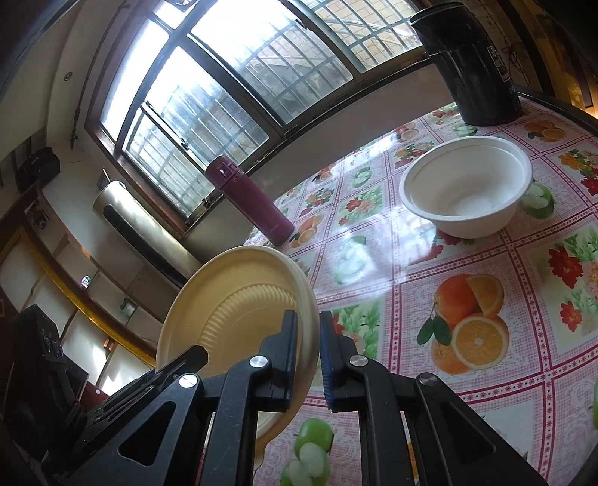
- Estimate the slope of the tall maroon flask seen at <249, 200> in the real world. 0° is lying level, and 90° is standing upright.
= 90 degrees
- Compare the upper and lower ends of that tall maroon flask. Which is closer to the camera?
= Upper
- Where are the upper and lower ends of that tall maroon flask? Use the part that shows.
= <212, 161> and <287, 239>
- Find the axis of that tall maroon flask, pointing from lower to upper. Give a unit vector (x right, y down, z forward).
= [-0.63, -0.66, -0.41]
